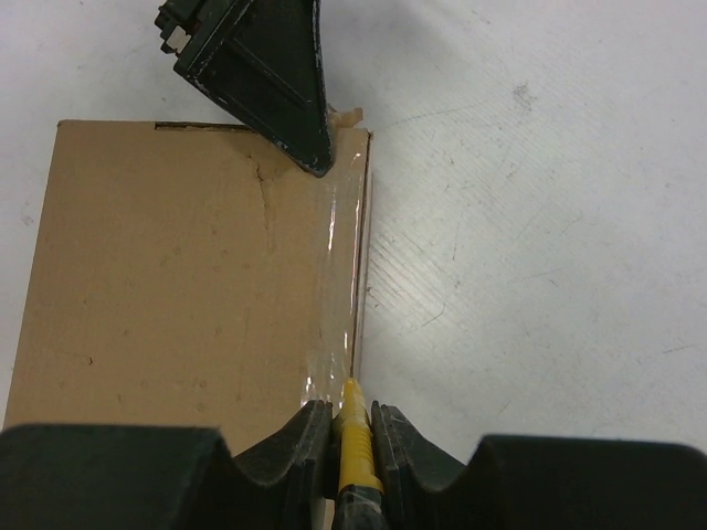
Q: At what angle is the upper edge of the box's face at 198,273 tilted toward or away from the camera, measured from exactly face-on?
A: Away by 10 degrees.
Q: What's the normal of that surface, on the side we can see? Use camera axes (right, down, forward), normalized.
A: x=-0.05, y=-0.17, z=-0.98
